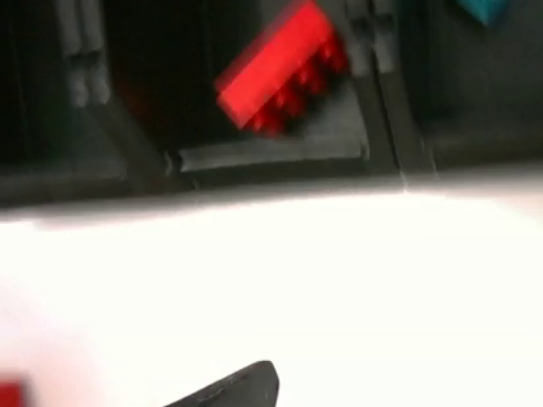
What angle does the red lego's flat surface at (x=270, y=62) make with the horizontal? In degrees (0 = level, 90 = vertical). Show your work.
Normal (right, down, forward): (-0.35, -0.08, -0.93)
Up: (-0.42, -0.06, -0.90)
Result: 4°
